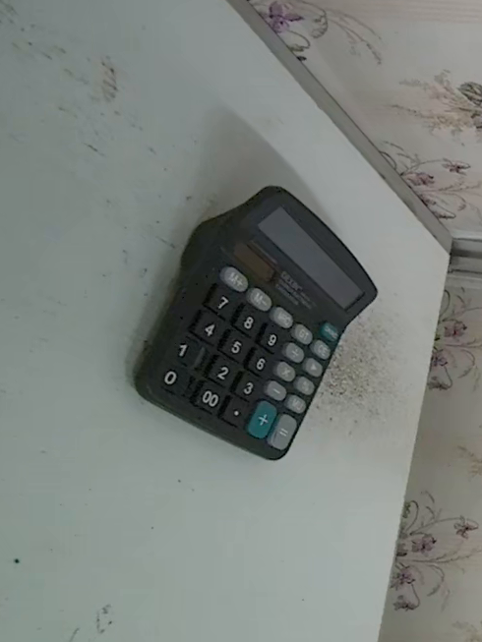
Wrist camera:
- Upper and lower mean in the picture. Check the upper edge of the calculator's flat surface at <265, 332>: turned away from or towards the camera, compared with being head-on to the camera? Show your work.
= Normal (right, down, forward): (0.74, 0.15, -0.66)
Result: Towards
